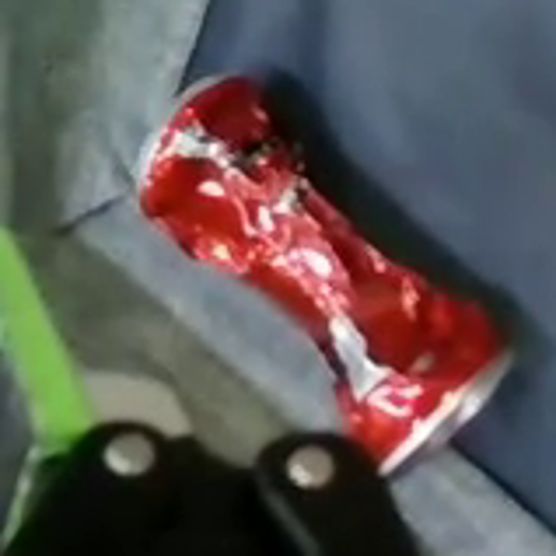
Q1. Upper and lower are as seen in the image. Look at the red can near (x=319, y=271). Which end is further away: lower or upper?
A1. upper

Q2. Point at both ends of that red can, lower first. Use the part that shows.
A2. (x=466, y=425) and (x=165, y=119)

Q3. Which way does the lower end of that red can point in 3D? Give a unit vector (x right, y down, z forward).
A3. [0.67, 0.67, -0.31]

